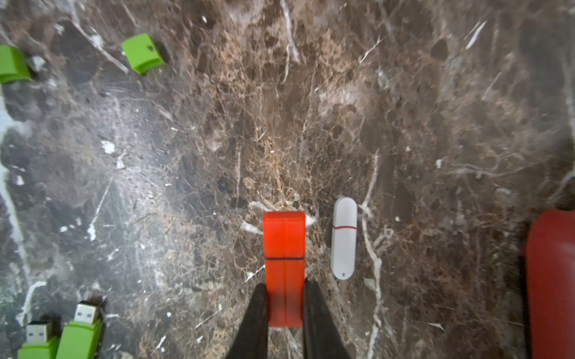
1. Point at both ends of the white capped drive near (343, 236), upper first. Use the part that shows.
(346, 197) and (341, 280)
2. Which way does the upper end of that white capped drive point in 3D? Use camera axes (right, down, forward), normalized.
(0.06, -1.00, -0.05)
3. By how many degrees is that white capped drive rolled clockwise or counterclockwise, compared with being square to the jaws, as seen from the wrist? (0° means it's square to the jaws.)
clockwise by 3 degrees
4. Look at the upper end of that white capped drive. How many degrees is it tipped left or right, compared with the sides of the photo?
right by 4 degrees
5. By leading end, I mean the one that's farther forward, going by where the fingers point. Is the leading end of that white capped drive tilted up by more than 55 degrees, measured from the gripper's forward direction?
yes
